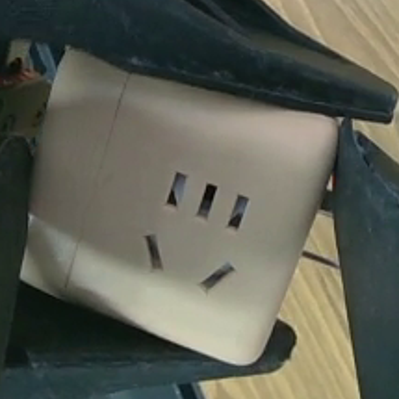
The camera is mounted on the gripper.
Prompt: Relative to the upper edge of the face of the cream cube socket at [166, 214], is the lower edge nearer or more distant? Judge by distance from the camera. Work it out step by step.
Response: Normal (right, down, forward): (-0.13, 0.27, -0.95)
Result: more distant

